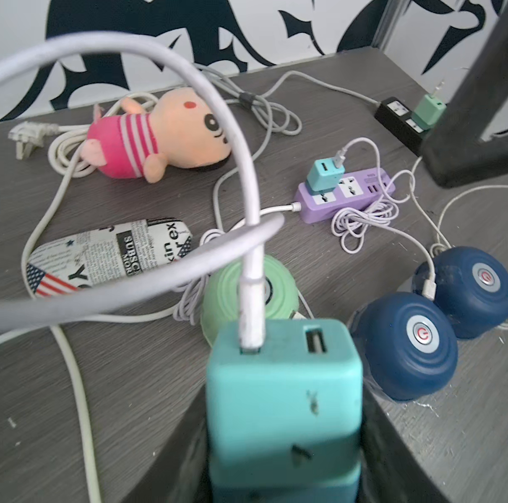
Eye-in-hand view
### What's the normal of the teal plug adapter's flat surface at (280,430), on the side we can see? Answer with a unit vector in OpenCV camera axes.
(-0.07, 0.18, -0.98)

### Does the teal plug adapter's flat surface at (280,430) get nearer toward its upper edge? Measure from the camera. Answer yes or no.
yes

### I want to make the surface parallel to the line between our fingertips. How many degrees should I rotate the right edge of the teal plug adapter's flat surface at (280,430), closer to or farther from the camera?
turn it closer to the camera by 1°

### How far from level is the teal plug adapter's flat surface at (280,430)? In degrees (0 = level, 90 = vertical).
42°

